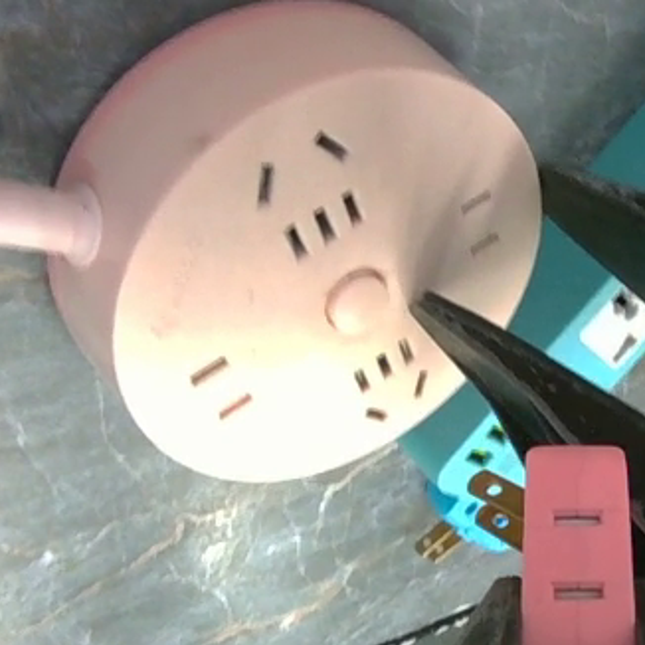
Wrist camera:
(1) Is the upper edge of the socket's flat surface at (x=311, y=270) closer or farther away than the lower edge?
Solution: Closer.
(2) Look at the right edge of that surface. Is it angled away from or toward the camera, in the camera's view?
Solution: Away from the camera.
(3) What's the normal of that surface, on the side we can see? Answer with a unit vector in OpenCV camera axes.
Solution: (0.49, 0.56, -0.67)
